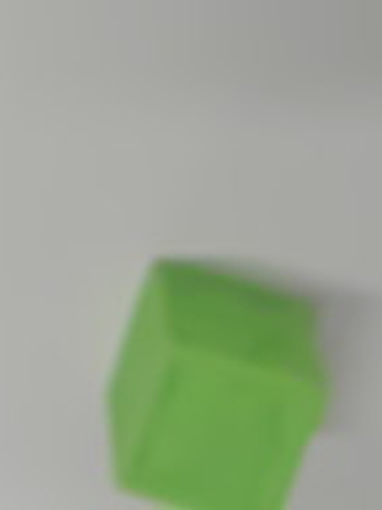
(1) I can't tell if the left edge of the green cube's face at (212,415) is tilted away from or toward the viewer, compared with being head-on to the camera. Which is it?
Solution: toward
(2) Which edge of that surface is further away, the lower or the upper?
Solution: lower
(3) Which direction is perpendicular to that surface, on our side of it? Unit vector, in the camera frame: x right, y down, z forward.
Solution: x=0.13, y=0.50, z=-0.85
